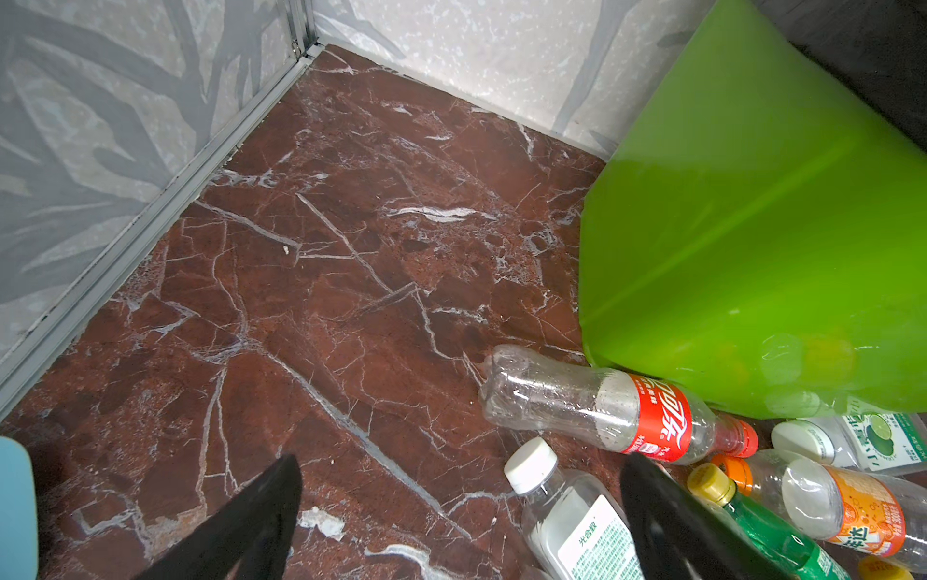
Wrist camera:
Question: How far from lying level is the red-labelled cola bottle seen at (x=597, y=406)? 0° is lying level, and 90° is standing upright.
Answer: 1°

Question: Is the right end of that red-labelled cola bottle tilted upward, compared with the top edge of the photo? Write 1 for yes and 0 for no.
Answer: 0

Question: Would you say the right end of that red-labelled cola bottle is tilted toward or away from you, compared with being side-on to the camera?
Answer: away from me

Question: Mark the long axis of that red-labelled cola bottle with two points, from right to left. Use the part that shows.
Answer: (x=757, y=450) and (x=481, y=374)

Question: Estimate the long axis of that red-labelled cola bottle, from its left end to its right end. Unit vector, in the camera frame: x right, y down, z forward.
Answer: x=0.96, y=0.27, z=0.08

